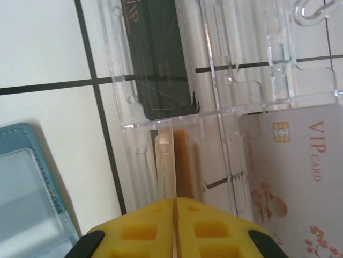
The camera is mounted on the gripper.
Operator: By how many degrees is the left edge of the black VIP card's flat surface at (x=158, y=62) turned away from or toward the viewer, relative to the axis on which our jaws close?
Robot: 25° toward the viewer
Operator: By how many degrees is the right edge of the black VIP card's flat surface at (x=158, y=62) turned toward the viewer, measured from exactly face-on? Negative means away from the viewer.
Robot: -22
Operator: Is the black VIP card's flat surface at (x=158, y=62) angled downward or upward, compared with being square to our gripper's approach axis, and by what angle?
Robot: 25° upward
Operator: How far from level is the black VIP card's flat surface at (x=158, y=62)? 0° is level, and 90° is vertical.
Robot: 3°
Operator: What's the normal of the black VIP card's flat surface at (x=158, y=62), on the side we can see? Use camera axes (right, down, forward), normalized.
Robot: (0.41, 0.01, -0.91)
